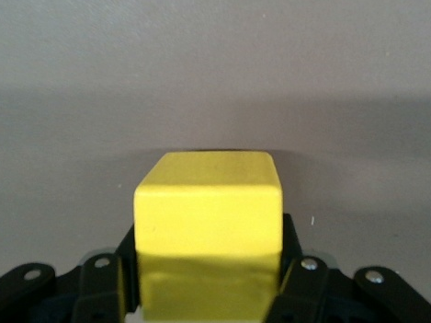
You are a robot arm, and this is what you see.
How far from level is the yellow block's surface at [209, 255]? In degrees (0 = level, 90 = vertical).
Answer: 8 degrees.
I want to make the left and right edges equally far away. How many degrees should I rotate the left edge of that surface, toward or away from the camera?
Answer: Turn it 3 degrees toward the camera.
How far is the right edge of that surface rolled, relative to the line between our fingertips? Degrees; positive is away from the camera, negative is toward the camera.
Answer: 2
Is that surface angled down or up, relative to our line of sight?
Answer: Down.
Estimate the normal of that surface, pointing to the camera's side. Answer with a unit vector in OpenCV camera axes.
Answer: [-0.03, 0.22, -0.97]
